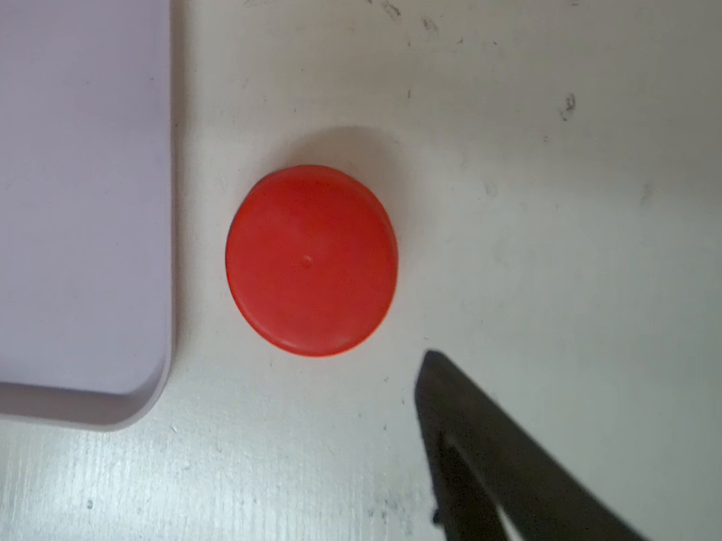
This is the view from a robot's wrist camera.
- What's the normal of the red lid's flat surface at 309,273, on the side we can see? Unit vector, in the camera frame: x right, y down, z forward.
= x=0.11, y=0.12, z=-0.99
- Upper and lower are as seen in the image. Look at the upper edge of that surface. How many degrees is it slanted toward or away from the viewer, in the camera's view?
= 8° toward
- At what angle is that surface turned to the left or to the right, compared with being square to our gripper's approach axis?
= 16° left
